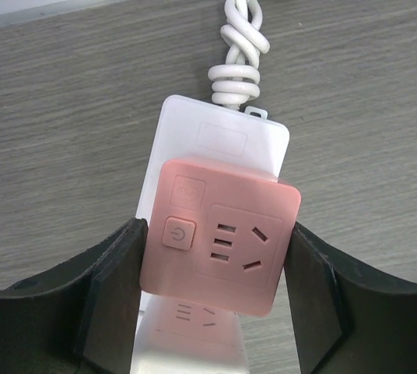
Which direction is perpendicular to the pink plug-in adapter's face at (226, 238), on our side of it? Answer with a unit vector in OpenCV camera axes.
(-0.02, 0.18, -0.98)
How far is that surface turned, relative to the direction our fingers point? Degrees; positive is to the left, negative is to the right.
-1
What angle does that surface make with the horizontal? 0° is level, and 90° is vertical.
5 degrees
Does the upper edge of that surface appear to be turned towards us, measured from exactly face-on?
yes
